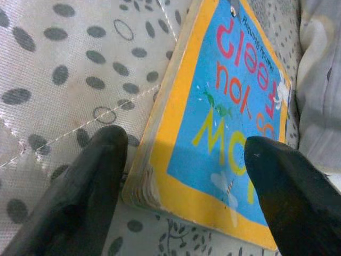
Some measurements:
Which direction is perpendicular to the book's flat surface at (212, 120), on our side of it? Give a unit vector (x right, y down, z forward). x=0.68, y=-0.12, z=-0.72
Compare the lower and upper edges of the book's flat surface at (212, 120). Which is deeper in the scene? the upper edge
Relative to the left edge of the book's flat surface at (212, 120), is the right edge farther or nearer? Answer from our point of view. farther
